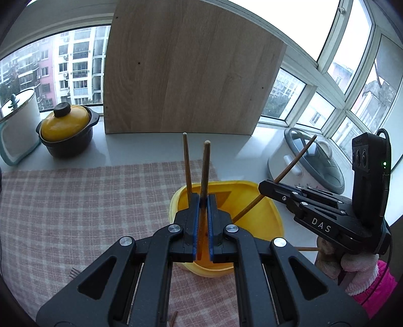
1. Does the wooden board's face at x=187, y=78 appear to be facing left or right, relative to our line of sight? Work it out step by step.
Normal (right, down, forward): [0.36, 0.66, -0.66]
Result: Right.
